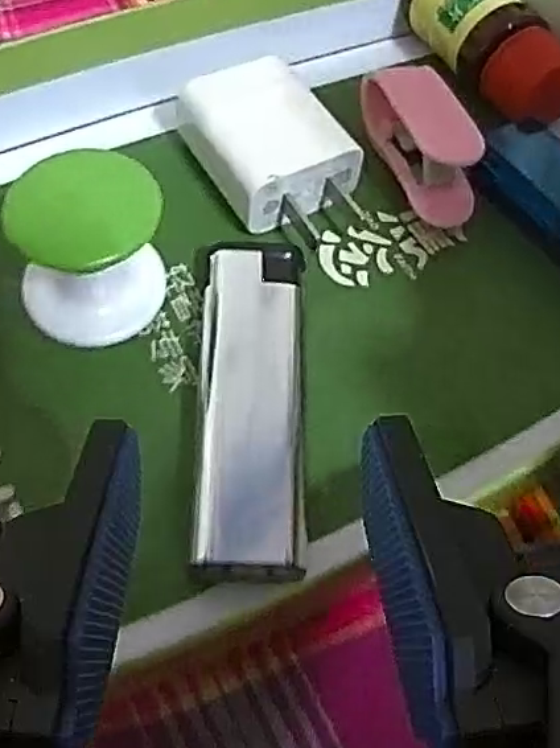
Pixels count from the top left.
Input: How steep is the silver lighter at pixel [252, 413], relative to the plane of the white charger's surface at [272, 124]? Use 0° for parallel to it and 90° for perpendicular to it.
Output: 1 deg
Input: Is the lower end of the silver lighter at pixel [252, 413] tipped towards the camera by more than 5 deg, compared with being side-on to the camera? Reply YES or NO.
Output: YES
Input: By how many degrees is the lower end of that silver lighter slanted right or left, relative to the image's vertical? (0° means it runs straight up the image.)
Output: left by 2 deg
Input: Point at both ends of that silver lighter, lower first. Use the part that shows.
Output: [245, 582] and [258, 244]
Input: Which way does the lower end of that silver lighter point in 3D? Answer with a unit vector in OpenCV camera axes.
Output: [-0.01, 0.87, -0.49]
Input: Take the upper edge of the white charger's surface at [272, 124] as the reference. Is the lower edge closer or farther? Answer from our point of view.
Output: closer
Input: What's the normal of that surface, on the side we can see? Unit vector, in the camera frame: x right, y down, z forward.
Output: [0.10, -0.47, -0.88]
